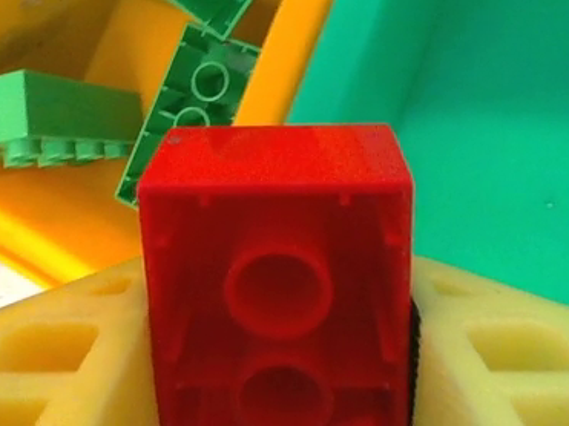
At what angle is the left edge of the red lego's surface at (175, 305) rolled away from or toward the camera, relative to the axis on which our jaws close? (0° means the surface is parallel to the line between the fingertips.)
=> 0 deg.
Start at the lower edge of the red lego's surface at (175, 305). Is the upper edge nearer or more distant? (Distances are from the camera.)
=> Nearer.
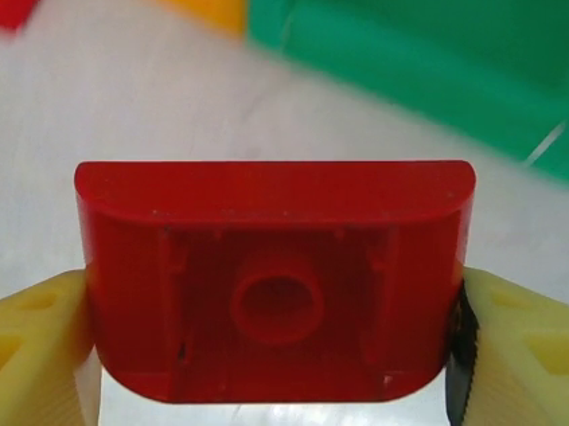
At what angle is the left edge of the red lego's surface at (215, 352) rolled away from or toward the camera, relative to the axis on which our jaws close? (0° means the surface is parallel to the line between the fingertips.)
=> 0 deg.
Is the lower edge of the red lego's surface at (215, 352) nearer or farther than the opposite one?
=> Farther.
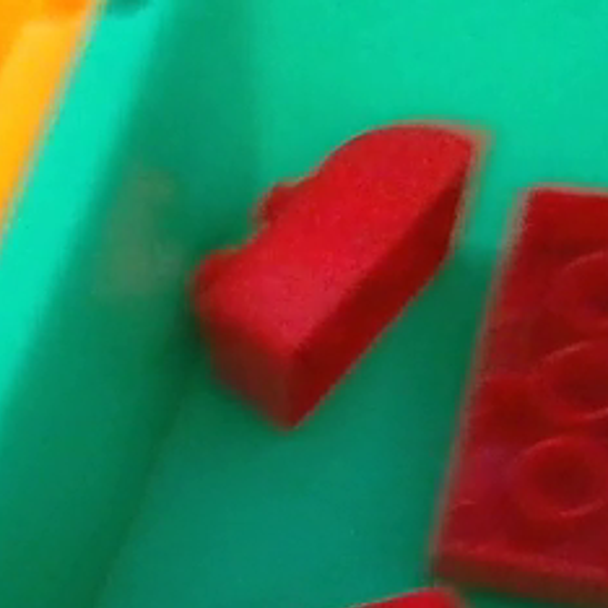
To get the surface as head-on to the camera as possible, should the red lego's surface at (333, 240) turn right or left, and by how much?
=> Turn it left by 1 deg.
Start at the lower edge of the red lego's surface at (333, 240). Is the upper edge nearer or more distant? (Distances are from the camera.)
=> More distant.
